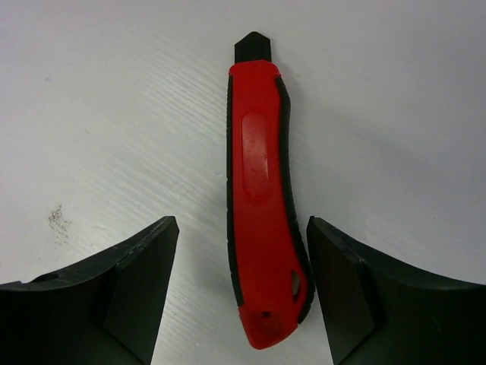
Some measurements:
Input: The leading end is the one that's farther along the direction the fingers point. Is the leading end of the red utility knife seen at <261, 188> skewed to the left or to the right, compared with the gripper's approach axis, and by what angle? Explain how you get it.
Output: Ends: upper <251, 32>; lower <271, 348>
Axis, lower to upper (right, down, forward): [-0.06, -0.99, 0.11]
Fingers: [0.00, -0.76, 0.65]
Result: Left by 3 degrees
